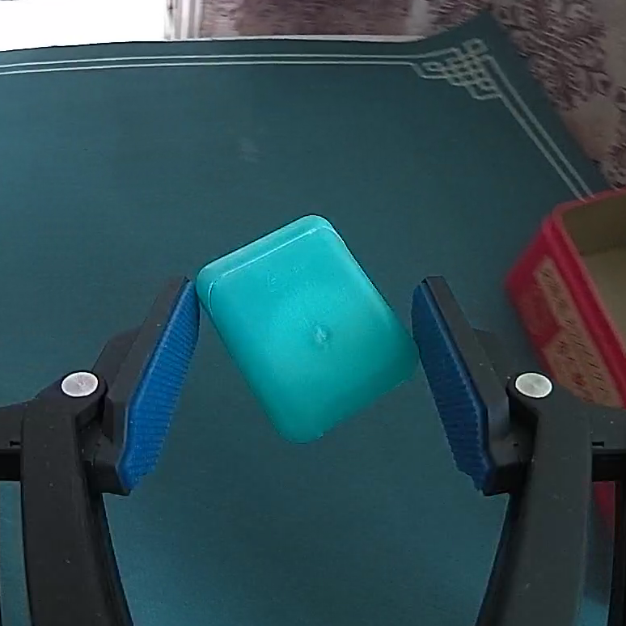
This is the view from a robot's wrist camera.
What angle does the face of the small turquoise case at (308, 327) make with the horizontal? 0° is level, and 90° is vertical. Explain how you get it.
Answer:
Normal (right, down, forward): x=0.15, y=-0.17, z=-0.97
Up: x=0.18, y=-0.51, z=-0.84
Result: 21 degrees
